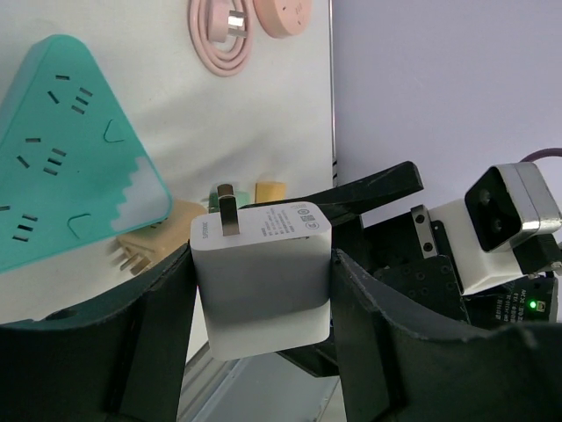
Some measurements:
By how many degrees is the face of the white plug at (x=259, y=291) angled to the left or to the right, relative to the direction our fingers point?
12 degrees to the right

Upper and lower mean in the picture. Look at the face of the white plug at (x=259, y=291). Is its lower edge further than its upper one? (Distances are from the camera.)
Yes

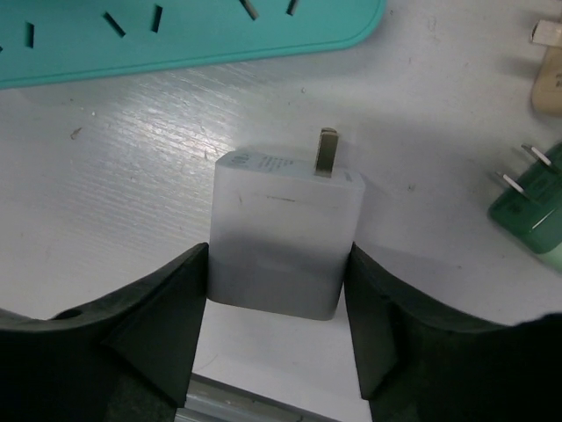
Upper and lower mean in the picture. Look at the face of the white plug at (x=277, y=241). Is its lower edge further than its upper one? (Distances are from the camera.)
Yes

